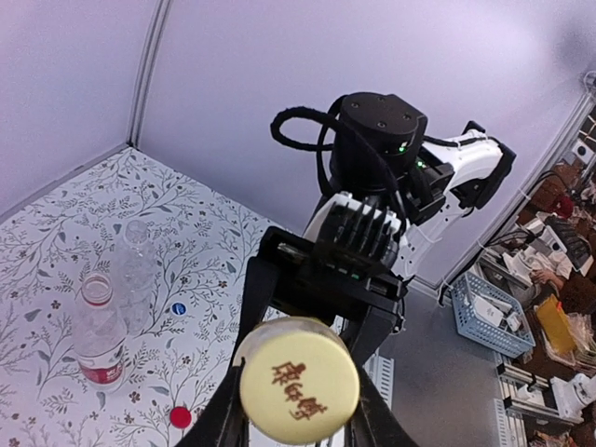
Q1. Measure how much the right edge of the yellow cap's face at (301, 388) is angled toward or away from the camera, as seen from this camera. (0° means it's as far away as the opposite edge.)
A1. 0°

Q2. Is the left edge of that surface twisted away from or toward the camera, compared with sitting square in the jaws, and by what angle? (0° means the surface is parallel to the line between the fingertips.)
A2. 1° away from the camera

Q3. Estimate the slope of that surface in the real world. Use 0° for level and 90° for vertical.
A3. 40°

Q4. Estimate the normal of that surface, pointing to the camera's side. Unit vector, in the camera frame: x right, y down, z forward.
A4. x=-0.01, y=-0.34, z=-0.94

